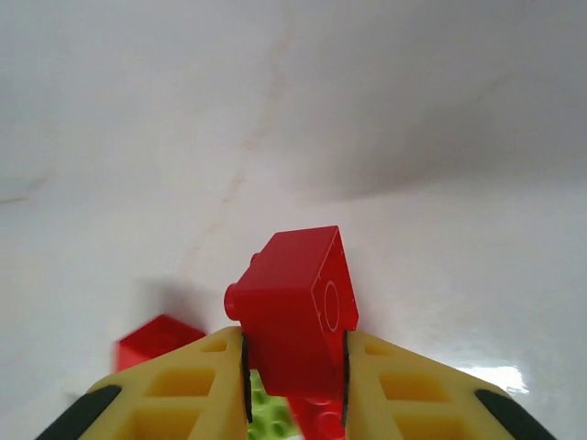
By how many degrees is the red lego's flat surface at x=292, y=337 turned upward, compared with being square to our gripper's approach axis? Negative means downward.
3
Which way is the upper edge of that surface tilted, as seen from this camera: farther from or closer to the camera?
Closer to the camera
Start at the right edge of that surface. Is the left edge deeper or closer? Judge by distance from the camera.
Deeper
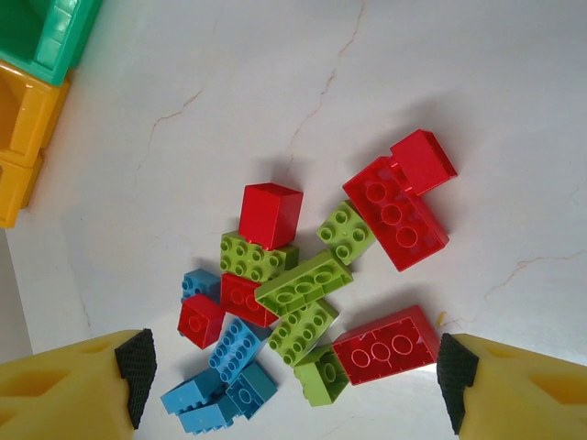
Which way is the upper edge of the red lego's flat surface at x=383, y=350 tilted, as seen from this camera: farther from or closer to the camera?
Closer to the camera
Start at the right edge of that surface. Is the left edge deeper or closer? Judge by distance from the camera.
Deeper
